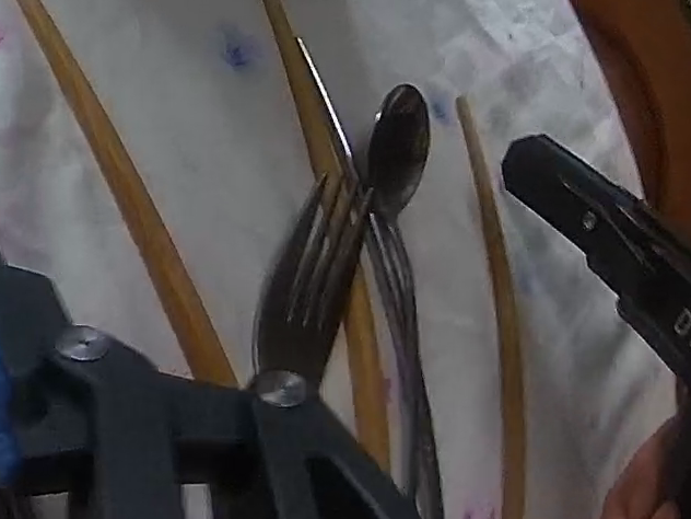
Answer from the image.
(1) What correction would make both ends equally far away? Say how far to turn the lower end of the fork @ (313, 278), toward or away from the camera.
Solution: turn it 27° away from the camera
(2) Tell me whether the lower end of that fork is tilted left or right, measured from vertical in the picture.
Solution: left
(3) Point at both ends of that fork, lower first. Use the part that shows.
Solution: (276, 379) and (343, 175)
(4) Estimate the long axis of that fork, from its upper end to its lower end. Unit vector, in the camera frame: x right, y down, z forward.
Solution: [-0.23, 0.85, -0.48]
